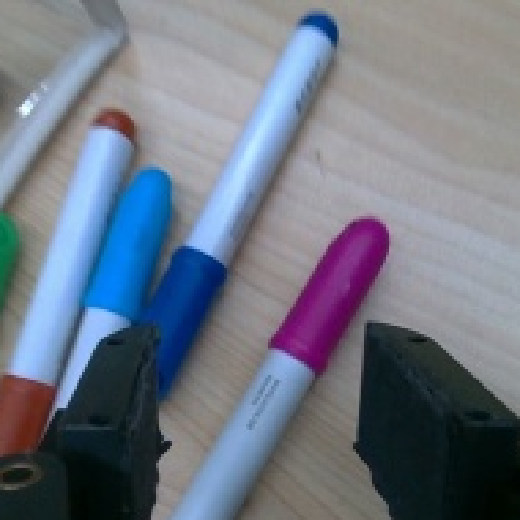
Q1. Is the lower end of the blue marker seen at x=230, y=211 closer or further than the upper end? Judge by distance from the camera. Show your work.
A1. Ends: lower x=142, y=384; upper x=329, y=17
Axis, upper to lower (right, down, forward): (-0.41, 0.85, -0.33)
Result: Closer

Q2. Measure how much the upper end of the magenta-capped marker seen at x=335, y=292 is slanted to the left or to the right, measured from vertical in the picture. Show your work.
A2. Ends: upper x=379, y=222; lower x=293, y=360
Result: 32 degrees right

